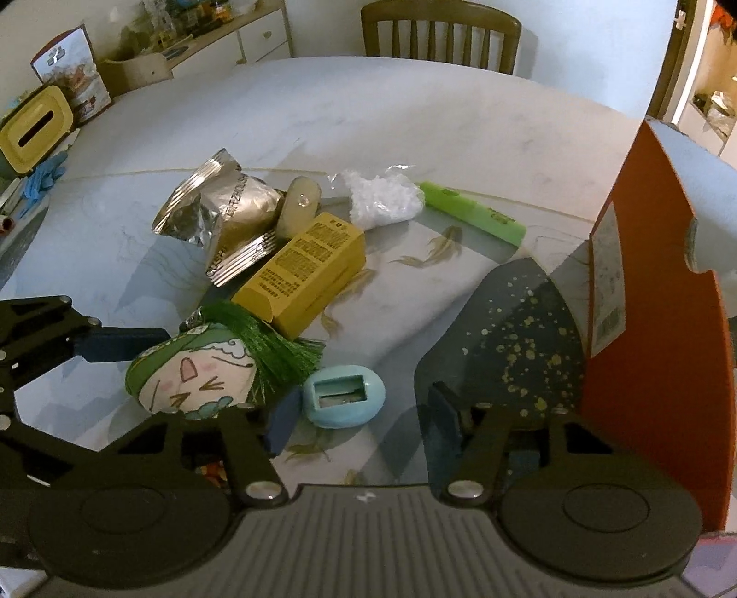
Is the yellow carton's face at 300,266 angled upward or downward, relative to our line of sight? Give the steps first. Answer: Normal (right, down, forward): (-0.01, -0.52, -0.86)
Result: Upward.
